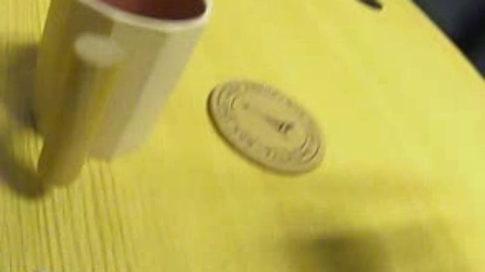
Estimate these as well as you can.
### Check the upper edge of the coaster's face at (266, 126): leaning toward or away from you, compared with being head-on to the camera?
Away from me

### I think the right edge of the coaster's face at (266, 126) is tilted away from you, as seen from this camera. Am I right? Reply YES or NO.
YES

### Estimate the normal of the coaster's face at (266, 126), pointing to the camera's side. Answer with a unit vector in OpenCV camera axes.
x=0.47, y=-0.63, z=-0.62

